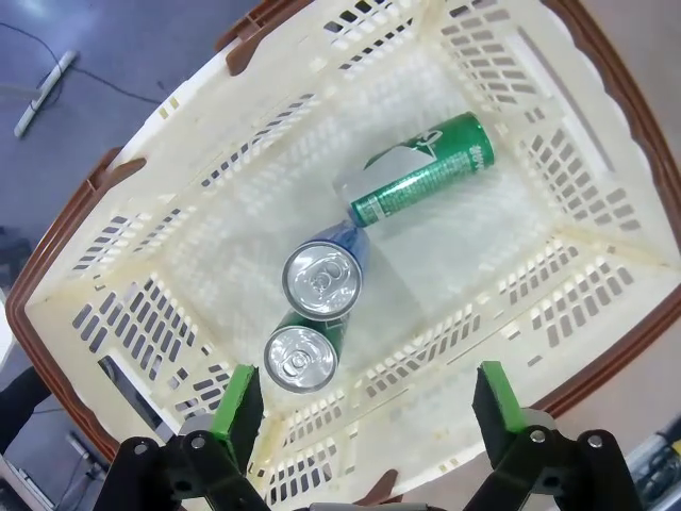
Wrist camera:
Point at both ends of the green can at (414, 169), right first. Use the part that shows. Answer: (484, 130) and (345, 210)
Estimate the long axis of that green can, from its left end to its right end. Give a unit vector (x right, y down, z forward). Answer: x=0.85, y=-0.50, z=-0.16
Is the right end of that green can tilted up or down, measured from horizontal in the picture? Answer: Up.
